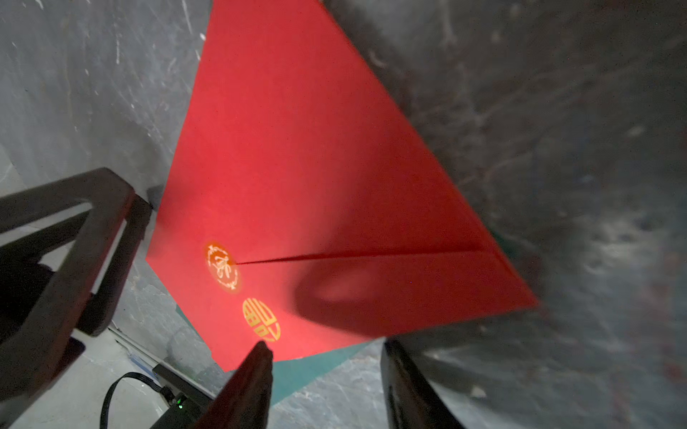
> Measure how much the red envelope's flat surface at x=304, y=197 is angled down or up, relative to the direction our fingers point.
2 degrees down
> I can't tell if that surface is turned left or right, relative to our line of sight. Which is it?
left
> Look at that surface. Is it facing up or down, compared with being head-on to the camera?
down
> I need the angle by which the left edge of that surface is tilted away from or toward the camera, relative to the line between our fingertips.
28 degrees away from the camera
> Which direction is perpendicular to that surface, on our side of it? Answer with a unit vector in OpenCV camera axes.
(-0.44, 0.41, -0.80)
